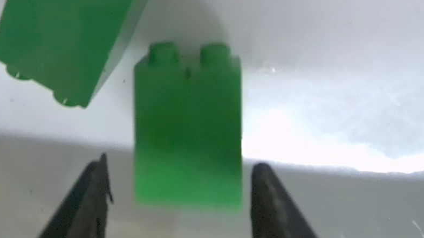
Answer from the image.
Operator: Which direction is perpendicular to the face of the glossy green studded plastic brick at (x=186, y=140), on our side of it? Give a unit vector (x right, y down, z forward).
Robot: (-0.11, 0.46, -0.88)
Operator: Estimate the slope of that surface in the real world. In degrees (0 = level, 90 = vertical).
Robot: 3°
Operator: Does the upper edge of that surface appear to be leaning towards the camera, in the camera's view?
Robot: Yes
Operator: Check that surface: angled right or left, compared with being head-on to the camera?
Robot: Left
